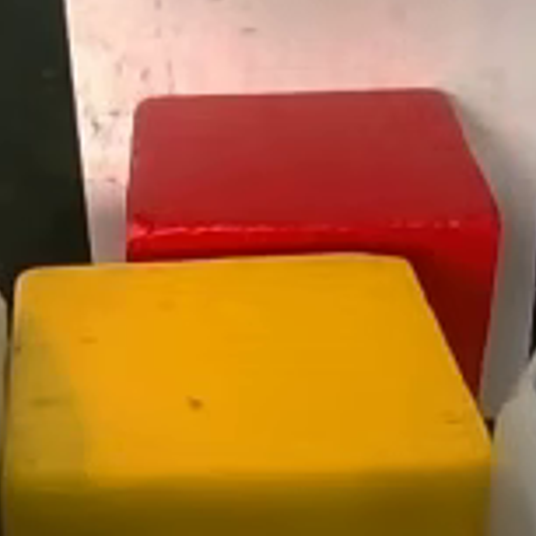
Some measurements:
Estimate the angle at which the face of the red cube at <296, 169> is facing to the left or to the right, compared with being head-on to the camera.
1° right.

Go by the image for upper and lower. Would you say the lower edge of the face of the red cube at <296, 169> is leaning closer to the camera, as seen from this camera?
Yep.

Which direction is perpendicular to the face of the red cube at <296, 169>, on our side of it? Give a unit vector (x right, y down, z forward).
(0.00, -0.88, -0.48)

